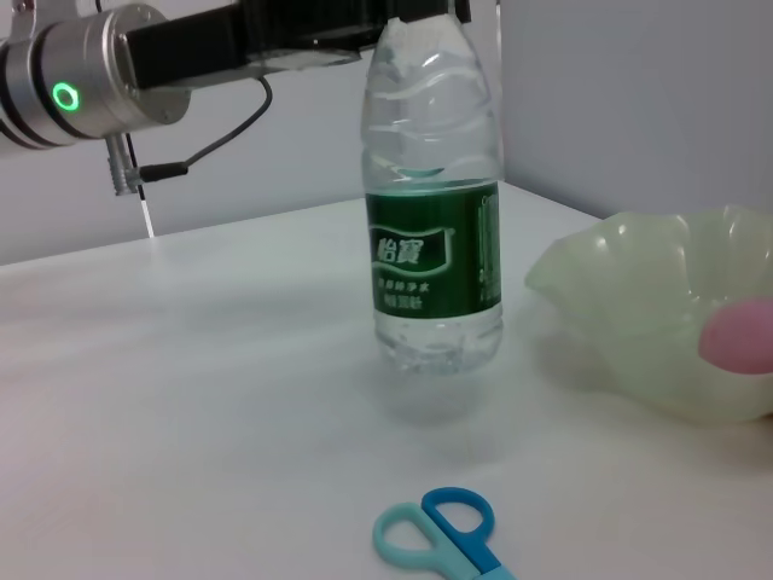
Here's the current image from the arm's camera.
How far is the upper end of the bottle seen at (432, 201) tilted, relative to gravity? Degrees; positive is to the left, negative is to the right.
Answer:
-2
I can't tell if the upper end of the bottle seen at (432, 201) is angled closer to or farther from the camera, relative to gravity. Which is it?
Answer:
farther from the camera
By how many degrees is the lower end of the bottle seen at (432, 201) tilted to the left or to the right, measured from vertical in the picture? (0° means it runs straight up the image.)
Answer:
1° to the right
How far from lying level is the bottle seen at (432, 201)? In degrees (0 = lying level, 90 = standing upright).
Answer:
81°
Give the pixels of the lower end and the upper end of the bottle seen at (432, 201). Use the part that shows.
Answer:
(435, 374) and (428, 16)
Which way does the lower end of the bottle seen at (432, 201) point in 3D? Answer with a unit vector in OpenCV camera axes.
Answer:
x=0.04, y=0.97, z=0.24
